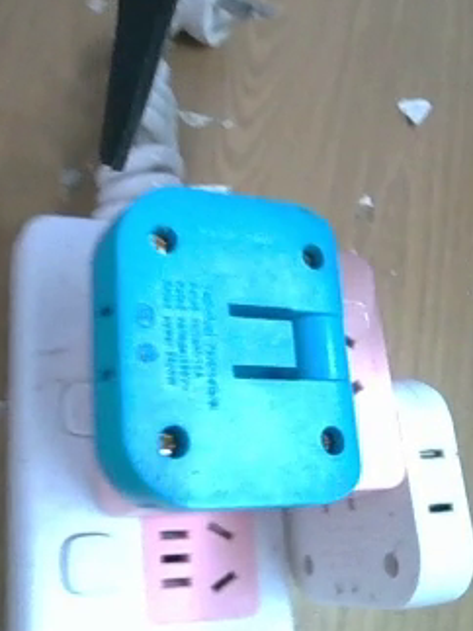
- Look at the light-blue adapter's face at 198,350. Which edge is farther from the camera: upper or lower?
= Upper.
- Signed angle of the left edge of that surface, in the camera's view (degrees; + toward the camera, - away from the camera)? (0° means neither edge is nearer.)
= 28
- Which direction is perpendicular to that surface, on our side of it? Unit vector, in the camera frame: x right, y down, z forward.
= x=0.50, y=-0.26, z=-0.83
